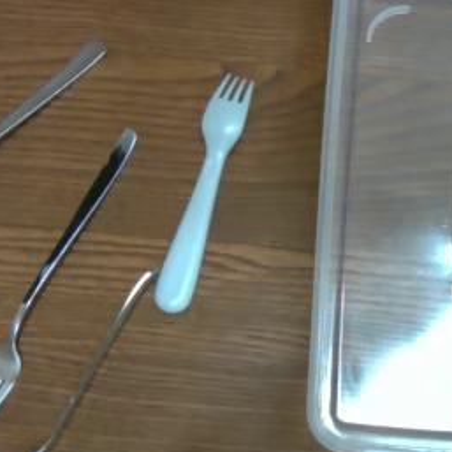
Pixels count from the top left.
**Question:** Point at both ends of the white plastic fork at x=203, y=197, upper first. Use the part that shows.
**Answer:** x=238, y=75 and x=169, y=313

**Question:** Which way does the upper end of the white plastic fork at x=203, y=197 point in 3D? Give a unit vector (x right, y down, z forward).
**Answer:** [0.27, -0.92, 0.29]

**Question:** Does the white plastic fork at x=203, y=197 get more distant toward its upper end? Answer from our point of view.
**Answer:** Yep

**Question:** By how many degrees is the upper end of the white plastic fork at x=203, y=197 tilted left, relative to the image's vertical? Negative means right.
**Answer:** -16

